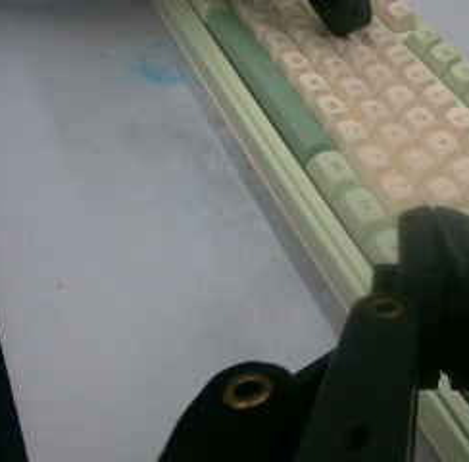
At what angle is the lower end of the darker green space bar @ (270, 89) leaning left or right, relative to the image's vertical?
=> 36° right
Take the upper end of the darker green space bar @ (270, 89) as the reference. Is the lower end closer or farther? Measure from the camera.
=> closer
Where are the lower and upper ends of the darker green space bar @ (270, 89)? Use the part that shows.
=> (320, 157) and (213, 11)
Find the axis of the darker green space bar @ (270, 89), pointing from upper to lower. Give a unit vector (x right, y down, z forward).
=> [0.38, 0.74, -0.56]
